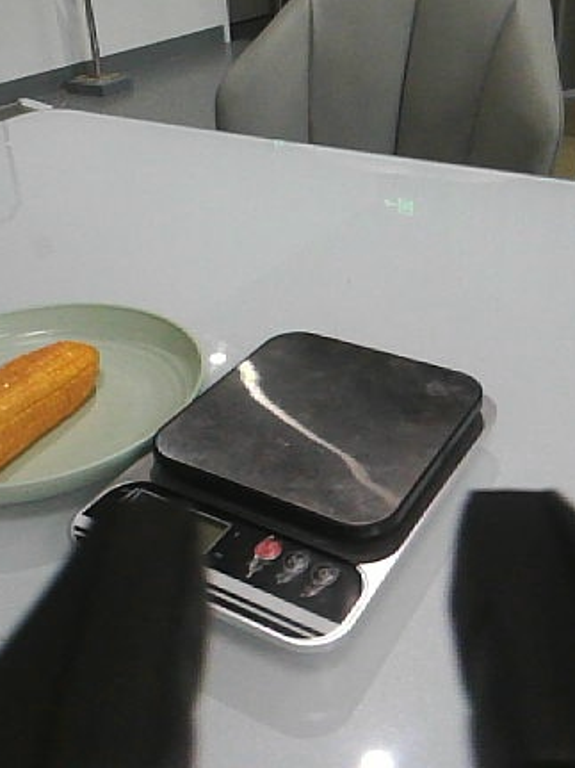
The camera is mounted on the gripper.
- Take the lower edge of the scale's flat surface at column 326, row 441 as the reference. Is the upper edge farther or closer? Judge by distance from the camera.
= farther
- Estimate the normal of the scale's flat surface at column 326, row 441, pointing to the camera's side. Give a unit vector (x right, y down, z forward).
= x=-0.05, y=-0.84, z=-0.53
